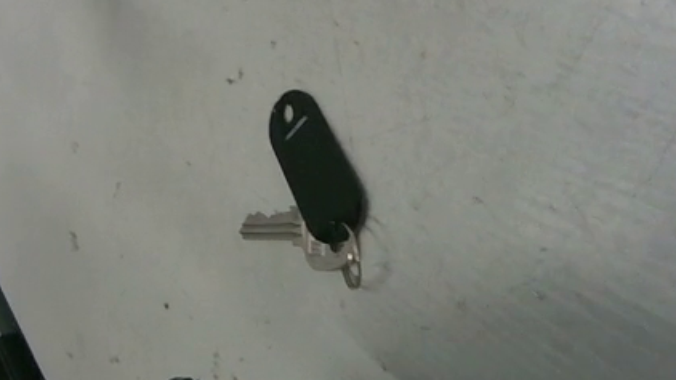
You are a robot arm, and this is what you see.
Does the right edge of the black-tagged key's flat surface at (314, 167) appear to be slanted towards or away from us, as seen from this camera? towards us
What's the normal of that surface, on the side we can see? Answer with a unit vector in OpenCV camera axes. [-0.69, 0.02, -0.72]
